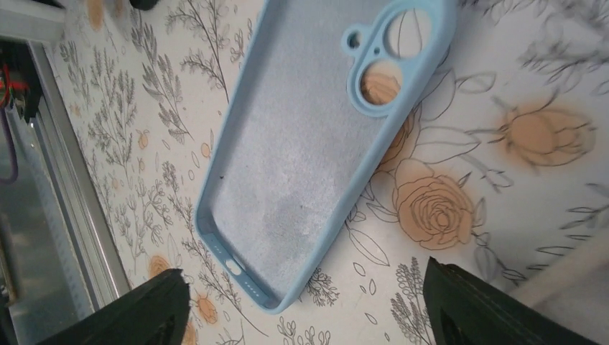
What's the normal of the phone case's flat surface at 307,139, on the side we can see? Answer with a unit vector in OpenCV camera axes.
x=-0.60, y=0.09, z=-0.79
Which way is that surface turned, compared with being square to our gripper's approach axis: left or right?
Left.
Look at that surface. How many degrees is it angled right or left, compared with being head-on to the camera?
Left by 37 degrees.
